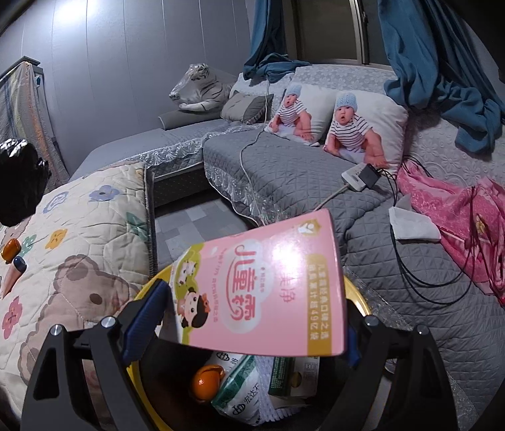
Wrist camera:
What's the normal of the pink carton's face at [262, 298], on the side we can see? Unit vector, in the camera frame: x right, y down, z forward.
x=-0.44, y=-0.54, z=-0.72
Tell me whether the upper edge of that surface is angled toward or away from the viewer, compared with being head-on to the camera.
away
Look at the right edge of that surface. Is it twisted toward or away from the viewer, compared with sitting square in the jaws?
toward
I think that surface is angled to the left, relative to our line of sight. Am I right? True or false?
true
